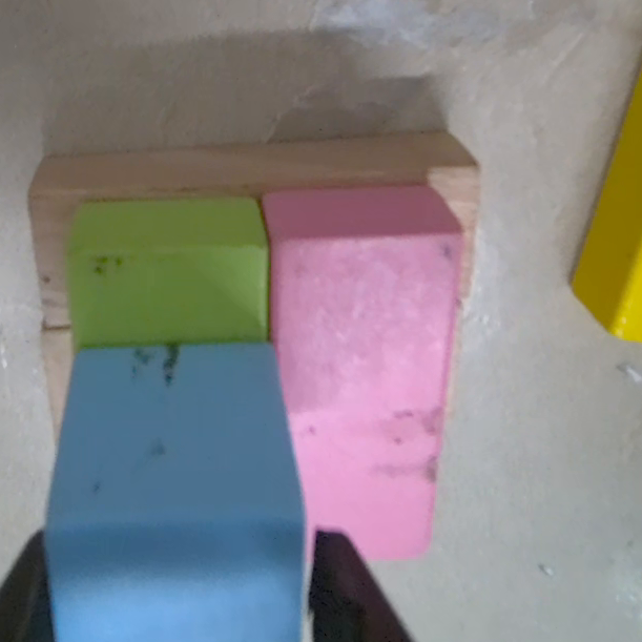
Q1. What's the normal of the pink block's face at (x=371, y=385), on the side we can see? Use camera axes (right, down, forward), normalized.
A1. (0.20, 0.57, -0.79)

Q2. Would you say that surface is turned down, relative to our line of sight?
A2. yes

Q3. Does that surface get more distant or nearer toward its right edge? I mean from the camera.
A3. more distant

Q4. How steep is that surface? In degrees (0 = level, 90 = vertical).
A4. 1 degree

